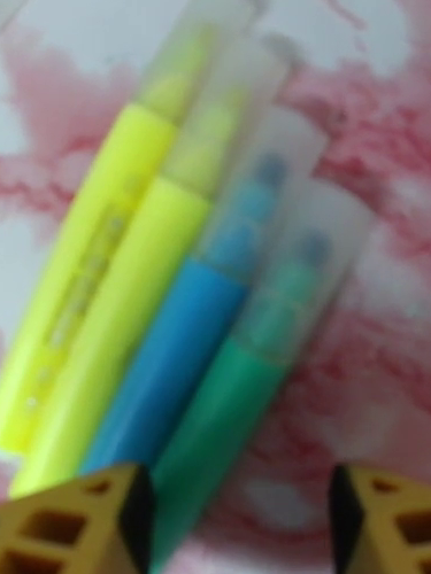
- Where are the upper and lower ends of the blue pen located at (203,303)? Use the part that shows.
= (302,117) and (107,487)
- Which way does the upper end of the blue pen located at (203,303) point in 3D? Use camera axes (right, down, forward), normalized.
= (0.47, -0.88, -0.06)
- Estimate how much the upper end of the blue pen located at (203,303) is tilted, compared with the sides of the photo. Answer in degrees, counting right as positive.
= 28
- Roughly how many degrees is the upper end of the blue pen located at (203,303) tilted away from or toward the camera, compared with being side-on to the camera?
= 7 degrees toward
